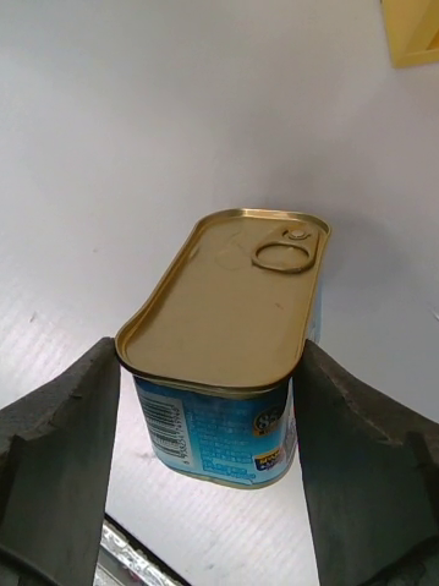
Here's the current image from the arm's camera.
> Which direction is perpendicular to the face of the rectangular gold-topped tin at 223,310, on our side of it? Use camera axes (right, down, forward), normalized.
(-0.08, -0.78, -0.62)
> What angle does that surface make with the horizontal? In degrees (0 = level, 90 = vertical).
49 degrees.
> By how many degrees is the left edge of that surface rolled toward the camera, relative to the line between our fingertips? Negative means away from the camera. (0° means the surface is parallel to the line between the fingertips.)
-5
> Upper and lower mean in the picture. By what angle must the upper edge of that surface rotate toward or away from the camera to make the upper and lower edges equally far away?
Turn it toward the camera by 49 degrees.
